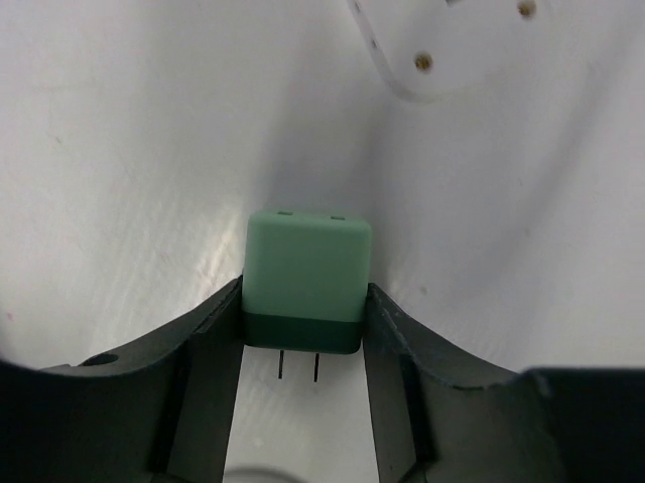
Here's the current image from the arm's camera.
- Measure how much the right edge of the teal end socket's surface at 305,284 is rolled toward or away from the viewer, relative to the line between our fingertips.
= 2 degrees away from the viewer
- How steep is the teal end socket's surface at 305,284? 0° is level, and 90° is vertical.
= 5 degrees
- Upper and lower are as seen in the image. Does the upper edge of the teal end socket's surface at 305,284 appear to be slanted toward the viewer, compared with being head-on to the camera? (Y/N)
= Y
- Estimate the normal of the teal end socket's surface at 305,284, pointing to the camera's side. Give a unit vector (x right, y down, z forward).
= [0.03, 0.07, -1.00]
